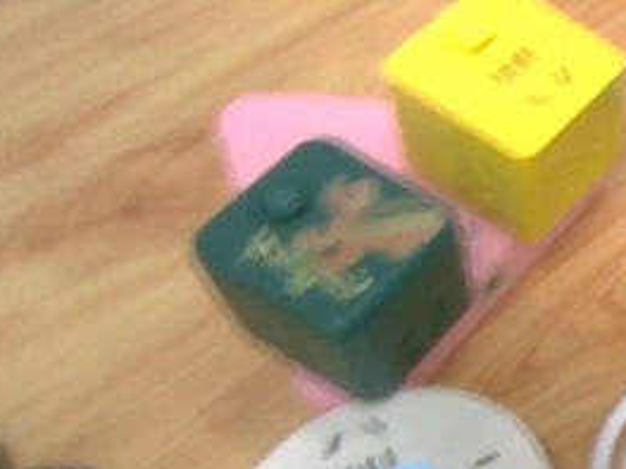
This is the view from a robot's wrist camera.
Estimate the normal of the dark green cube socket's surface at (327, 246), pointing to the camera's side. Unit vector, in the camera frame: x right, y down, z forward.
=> [-0.21, -0.50, -0.84]
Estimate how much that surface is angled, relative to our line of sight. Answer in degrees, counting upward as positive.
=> 30
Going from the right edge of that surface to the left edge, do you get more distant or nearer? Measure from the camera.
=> more distant
